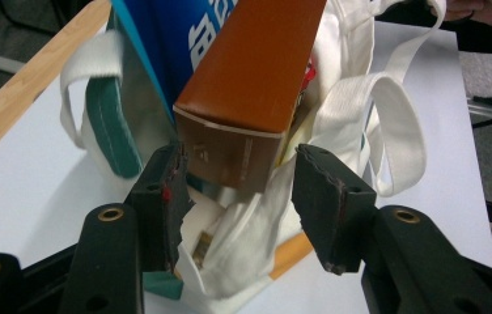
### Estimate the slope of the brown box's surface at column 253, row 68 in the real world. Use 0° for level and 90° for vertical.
3°

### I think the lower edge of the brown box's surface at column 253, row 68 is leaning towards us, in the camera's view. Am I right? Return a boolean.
true

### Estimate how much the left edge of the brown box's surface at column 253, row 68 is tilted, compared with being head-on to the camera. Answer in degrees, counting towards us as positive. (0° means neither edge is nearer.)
7

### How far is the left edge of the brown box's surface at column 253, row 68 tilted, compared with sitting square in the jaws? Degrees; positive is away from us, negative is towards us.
1

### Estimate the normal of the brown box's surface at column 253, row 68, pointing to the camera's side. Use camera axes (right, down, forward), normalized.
[0.07, -0.50, -0.87]

